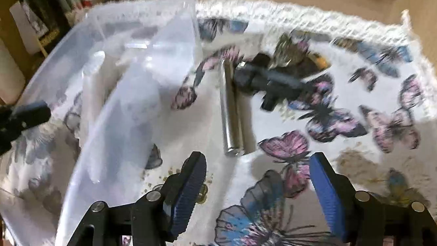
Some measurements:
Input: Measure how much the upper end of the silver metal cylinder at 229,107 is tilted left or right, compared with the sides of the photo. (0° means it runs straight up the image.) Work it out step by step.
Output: Ends: upper 224,59; lower 235,156
Result: left by 6°
